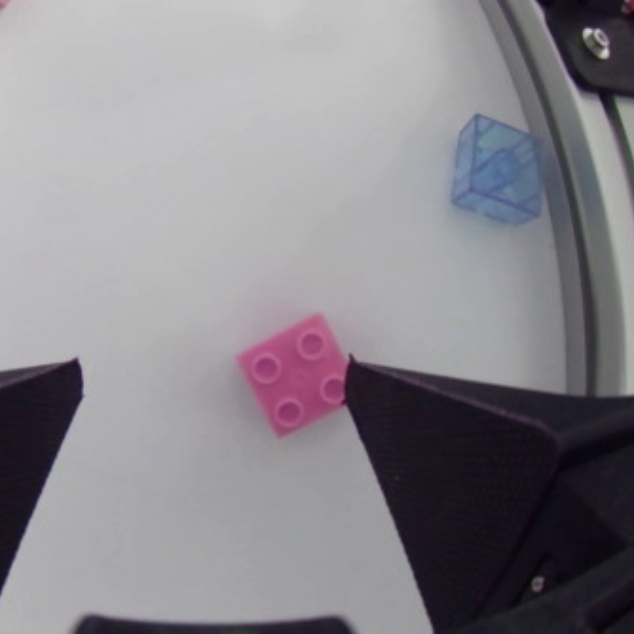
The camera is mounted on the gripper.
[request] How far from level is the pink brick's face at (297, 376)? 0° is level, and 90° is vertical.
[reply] 1°.
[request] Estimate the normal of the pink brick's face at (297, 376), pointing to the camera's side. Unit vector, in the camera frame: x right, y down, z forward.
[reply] [0.10, 0.01, -0.99]
